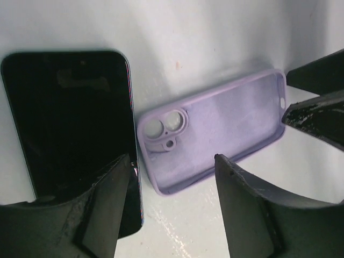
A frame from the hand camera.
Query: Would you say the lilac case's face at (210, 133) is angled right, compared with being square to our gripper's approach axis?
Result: yep
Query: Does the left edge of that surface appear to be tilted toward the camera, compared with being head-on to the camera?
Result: yep
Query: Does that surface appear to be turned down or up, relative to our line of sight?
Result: down
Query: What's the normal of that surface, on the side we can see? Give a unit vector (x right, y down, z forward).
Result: x=0.41, y=0.25, z=-0.88
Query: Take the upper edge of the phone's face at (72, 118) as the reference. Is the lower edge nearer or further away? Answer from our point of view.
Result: further away
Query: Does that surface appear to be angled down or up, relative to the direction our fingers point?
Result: up
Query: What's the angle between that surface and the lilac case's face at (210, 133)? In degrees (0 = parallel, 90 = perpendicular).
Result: 1 deg
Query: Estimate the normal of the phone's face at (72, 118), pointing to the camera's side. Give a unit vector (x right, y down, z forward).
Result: x=0.42, y=0.25, z=-0.88
